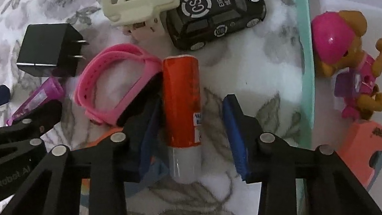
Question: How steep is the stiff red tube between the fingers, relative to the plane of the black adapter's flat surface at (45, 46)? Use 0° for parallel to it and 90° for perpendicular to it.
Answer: 11°

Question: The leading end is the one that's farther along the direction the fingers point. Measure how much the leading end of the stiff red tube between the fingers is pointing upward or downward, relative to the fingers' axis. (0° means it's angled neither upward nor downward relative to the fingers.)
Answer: upward by 63°

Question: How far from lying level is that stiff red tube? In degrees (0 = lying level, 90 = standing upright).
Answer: 11°

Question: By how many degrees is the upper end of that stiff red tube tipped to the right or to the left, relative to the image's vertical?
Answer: to the left by 5°

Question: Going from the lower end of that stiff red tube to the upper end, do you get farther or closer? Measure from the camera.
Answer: closer

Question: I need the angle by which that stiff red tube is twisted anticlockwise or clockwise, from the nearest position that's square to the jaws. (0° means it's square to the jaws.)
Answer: anticlockwise by 6°

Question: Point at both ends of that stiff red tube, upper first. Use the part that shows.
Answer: (177, 55) and (189, 183)

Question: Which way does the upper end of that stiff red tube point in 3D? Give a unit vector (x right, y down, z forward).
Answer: (-0.08, -0.99, -0.09)

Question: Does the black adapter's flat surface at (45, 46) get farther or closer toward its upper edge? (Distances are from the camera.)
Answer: farther

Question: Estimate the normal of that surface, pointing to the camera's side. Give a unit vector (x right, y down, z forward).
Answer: (-0.02, -0.10, -0.99)

